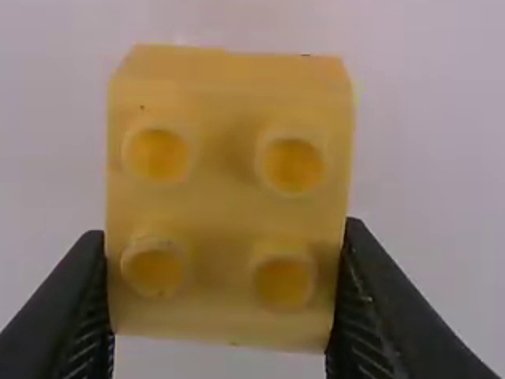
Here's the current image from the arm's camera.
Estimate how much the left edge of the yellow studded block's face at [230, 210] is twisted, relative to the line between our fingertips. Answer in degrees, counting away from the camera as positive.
4

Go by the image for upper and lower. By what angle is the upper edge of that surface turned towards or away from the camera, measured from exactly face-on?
towards the camera by 24°

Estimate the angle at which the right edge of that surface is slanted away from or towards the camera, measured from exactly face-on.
towards the camera by 2°

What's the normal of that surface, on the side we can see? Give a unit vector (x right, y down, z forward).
x=-0.01, y=0.38, z=-0.93

